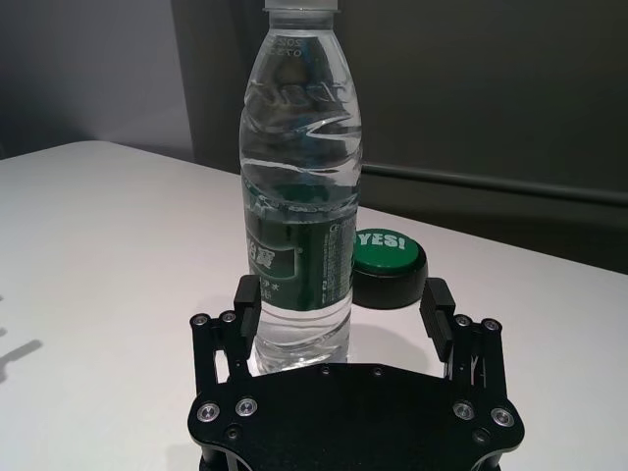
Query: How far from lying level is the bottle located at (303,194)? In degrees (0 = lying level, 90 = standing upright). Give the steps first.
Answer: Ends: lower (308,370); upper (297,0)
Axis, upper to lower (right, down, forward): x=0.02, y=0.92, z=0.39
Up: x=0.00, y=-0.87, z=-0.50
Result: 83°.
